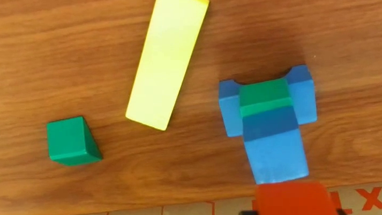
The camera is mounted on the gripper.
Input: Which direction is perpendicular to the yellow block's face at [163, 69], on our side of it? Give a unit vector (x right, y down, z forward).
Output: x=-0.10, y=0.40, z=-0.91
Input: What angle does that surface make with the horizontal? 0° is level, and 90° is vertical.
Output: 2°
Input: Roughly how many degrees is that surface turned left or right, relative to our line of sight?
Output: left by 9°
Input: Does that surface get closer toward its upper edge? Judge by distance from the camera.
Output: yes
